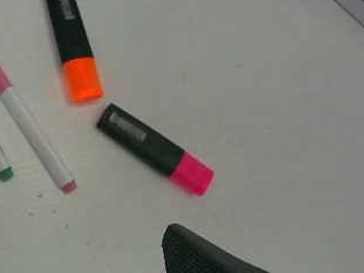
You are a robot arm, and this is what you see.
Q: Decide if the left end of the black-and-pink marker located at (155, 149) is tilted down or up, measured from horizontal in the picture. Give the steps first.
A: Ends: left (102, 113); right (209, 187)
Result: Up
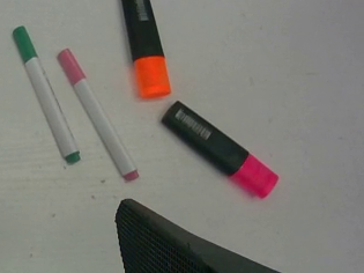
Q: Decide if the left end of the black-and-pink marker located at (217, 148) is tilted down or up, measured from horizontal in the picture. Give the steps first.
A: Ends: left (167, 110); right (272, 190)
Result: Up
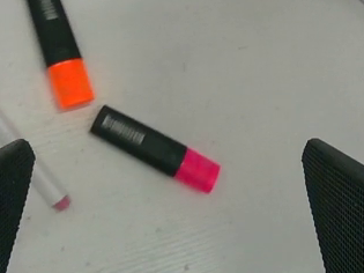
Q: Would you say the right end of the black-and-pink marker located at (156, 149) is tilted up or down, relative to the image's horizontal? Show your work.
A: Ends: right (216, 182); left (96, 116)
Result: Down
